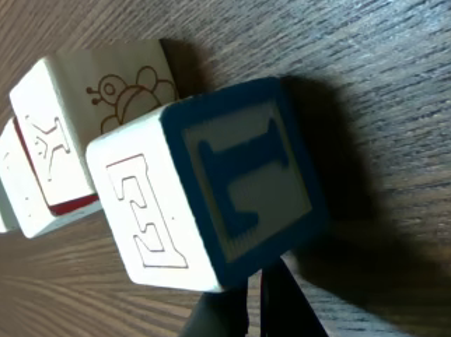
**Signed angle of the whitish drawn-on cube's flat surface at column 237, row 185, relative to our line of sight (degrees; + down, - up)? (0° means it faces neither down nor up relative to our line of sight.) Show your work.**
Normal (right, down, forward): x=0.55, y=-0.11, z=-0.83
Result: -5

